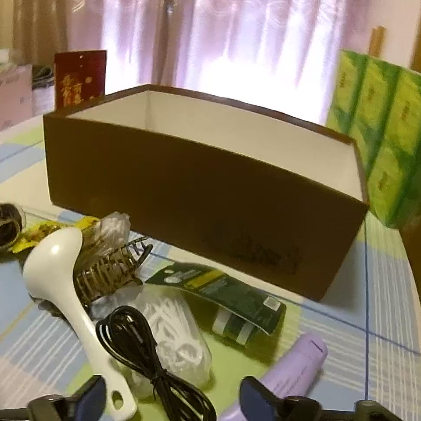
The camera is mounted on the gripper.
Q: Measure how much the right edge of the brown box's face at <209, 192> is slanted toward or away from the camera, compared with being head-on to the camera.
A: 22 degrees toward
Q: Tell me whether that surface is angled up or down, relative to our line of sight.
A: Down
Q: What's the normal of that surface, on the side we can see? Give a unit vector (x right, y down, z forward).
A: [-0.35, 0.44, -0.83]
